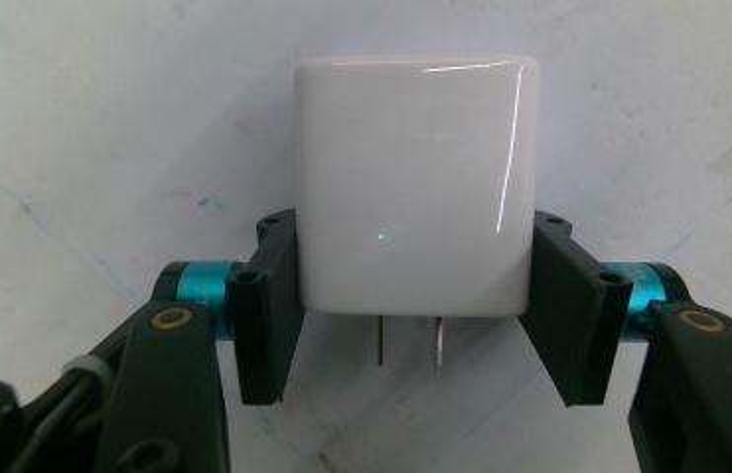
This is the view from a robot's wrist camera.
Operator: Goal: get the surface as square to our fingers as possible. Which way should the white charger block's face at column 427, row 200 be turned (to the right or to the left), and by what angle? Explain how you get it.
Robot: Normal (right, down, forward): (-0.07, 0.16, -0.98)
Fingers: (0.01, -0.30, 0.95)
Result: turn it 4 degrees right
